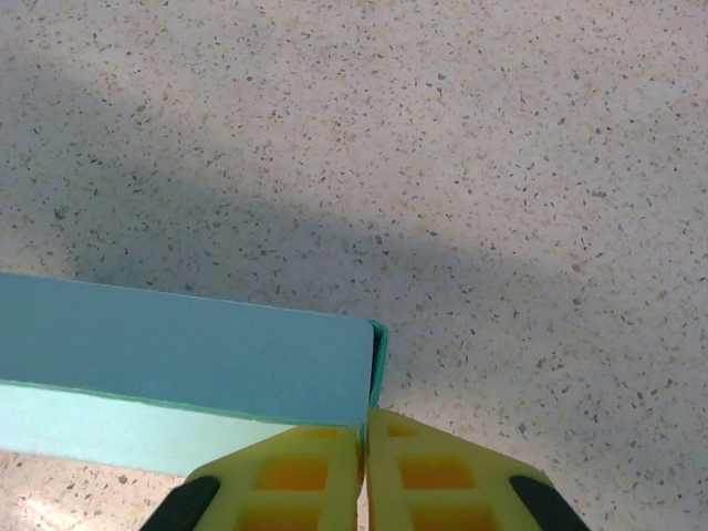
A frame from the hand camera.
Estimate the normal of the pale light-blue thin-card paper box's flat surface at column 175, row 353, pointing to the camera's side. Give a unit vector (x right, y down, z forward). x=0.06, y=-0.66, z=-0.75
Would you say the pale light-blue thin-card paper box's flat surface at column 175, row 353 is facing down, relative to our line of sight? No.
